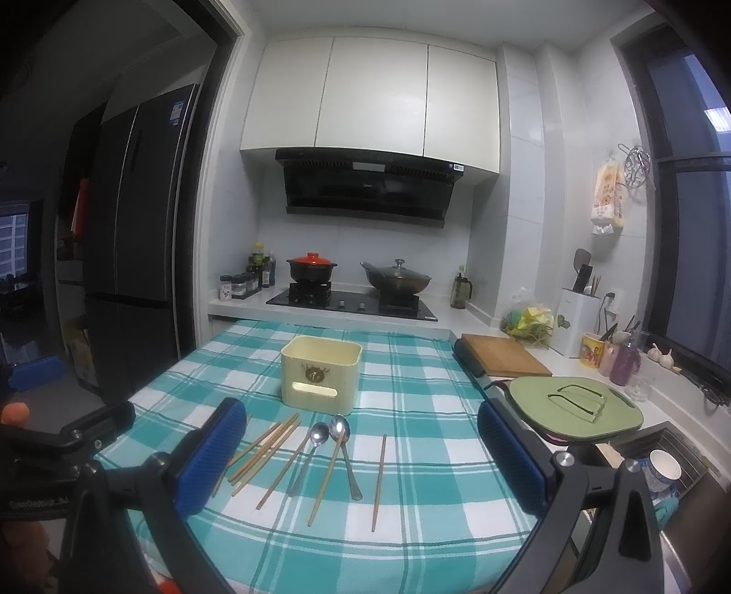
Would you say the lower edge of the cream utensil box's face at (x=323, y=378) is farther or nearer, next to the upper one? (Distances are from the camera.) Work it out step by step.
Normal (right, down, forward): x=-0.11, y=0.20, z=-0.97
Result: farther
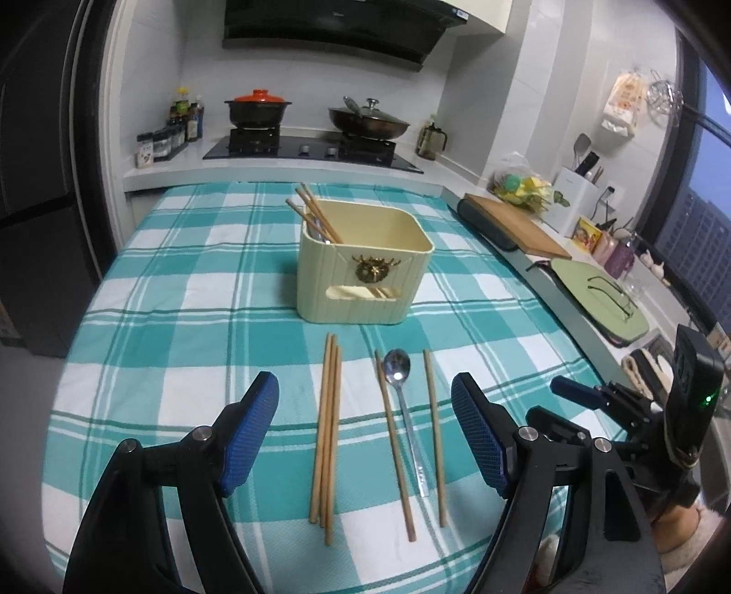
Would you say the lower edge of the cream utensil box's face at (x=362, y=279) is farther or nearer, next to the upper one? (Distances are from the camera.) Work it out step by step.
Normal (right, down, forward): x=0.18, y=0.67, z=-0.72
Result: farther
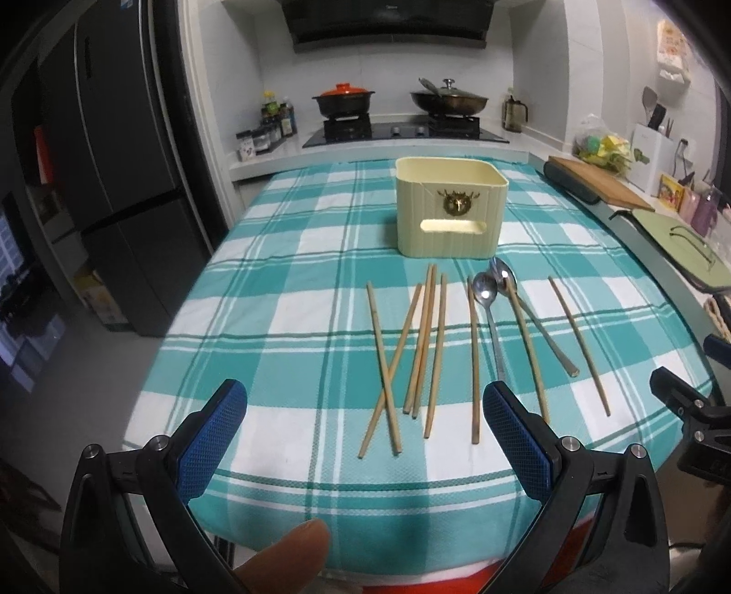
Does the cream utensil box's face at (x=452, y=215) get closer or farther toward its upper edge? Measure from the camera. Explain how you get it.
Normal (right, down, forward): x=-0.09, y=0.70, z=-0.71
Result: closer
